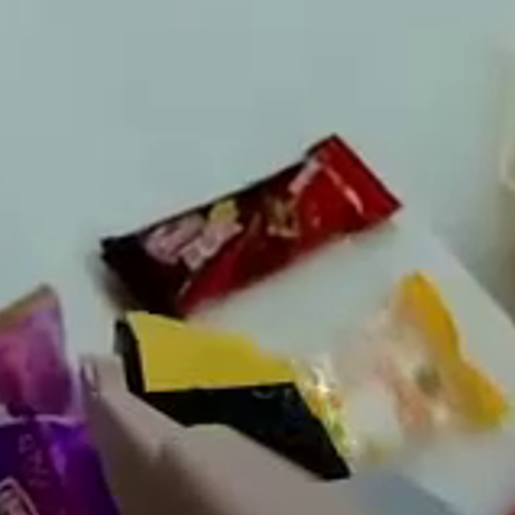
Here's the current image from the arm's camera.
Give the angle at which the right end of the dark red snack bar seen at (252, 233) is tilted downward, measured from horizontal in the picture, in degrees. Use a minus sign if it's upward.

-25

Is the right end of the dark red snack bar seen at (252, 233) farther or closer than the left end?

farther

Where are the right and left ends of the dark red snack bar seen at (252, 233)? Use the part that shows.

(383, 166) and (117, 291)

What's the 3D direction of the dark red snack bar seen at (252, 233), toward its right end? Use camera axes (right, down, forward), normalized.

[0.80, -0.37, 0.47]

